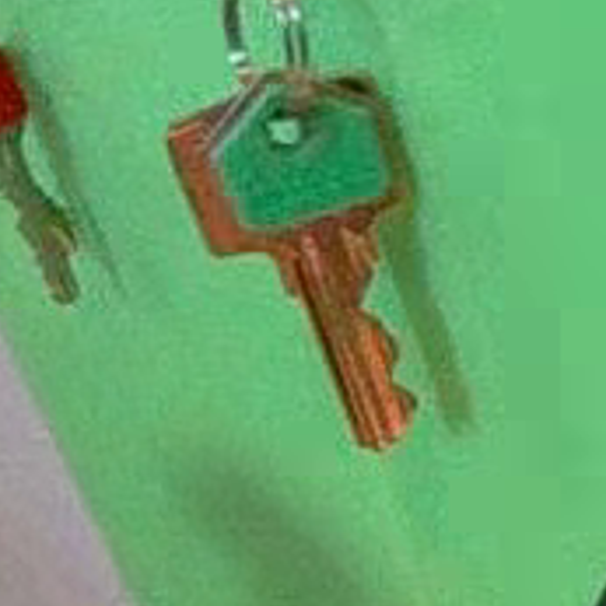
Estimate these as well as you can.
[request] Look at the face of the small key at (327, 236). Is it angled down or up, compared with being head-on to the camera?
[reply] Down.
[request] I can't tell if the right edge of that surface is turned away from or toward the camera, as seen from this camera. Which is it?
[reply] Away.
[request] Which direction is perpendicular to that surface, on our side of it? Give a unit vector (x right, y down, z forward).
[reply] x=0.14, y=0.41, z=-0.90
